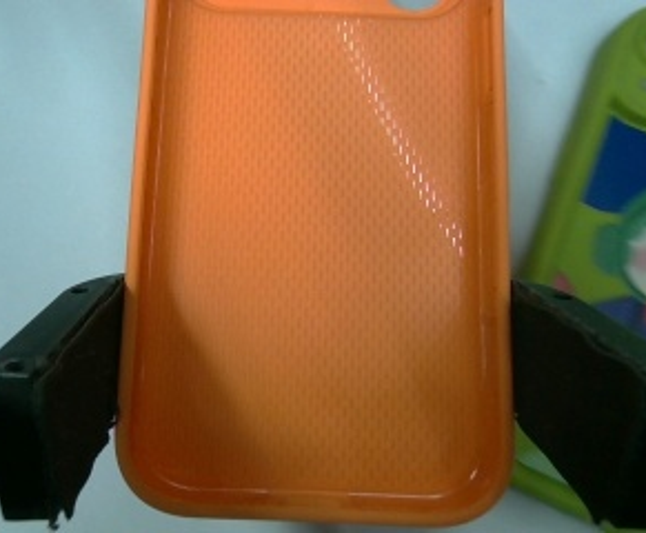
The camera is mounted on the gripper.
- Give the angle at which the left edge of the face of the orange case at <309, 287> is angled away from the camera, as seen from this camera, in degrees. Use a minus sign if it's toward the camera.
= -3
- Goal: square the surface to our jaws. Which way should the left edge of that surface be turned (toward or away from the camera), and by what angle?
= Turn it 2° toward the camera.
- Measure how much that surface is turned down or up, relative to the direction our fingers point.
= 26° up.
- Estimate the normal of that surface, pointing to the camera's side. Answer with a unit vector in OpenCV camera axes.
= (0.09, -0.13, -0.99)
